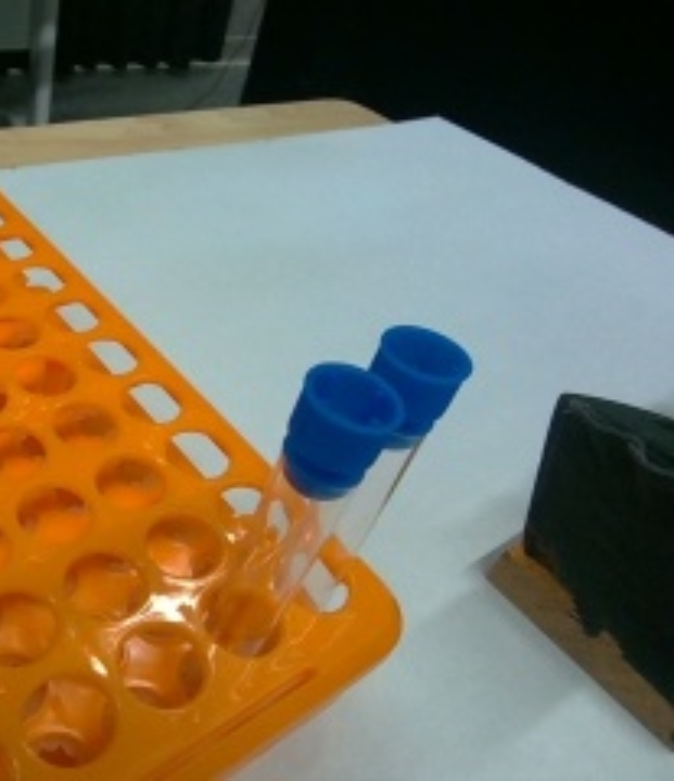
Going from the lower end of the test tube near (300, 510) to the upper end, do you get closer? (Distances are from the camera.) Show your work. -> Ends: upper (365, 371); lower (234, 652)
Axis, lower to upper (right, down, forward): x=0.29, y=-0.70, z=-0.65
Result: yes
